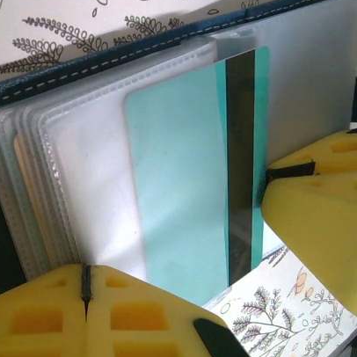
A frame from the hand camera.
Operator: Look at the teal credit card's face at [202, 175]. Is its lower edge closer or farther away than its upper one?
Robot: Farther away
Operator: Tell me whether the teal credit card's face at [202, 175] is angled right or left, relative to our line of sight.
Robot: Right
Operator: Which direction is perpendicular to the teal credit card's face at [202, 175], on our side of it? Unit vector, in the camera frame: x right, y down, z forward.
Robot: x=0.73, y=0.28, z=-0.63
